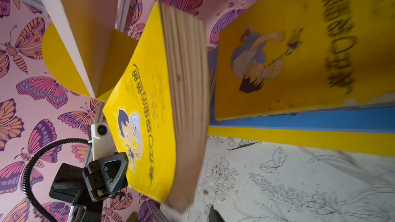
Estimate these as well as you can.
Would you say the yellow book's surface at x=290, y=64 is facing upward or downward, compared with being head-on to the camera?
Up.
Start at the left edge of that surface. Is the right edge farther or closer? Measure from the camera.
Closer.
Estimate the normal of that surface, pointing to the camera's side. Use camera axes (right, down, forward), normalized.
x=-0.82, y=-0.17, z=-0.55
